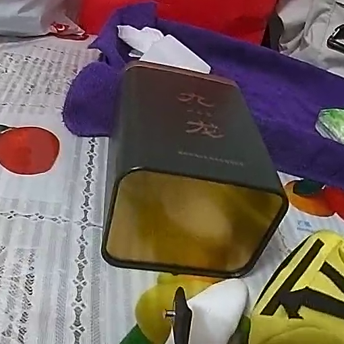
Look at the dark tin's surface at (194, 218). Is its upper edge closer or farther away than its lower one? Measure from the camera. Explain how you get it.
Normal (right, down, forward): x=0.07, y=0.60, z=-0.80
Result: Closer
